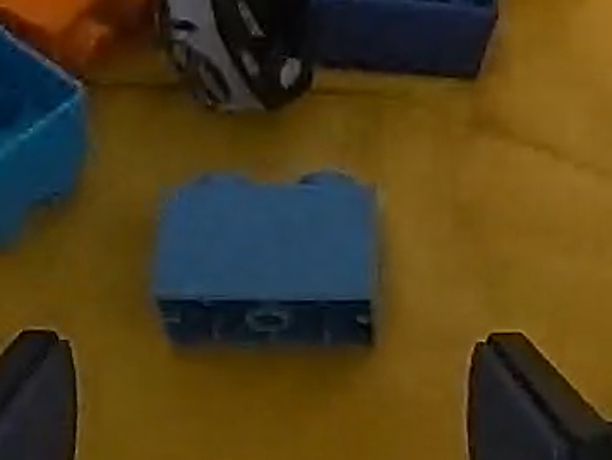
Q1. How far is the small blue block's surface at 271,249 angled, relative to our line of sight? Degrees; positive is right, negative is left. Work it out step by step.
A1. Normal (right, down, forward): x=-0.03, y=-0.53, z=-0.85
Result: -4

